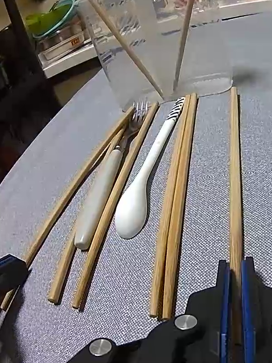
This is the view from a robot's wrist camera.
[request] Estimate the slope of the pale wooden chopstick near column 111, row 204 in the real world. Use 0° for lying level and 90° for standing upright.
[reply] 1 degree
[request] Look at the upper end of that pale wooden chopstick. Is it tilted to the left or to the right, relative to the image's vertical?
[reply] Right
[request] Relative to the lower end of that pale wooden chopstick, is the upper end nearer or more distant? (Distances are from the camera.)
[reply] More distant
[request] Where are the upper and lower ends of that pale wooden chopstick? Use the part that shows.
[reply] column 157, row 103 and column 77, row 309
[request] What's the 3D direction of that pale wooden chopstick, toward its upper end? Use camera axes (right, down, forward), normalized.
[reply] x=0.25, y=-0.66, z=0.71
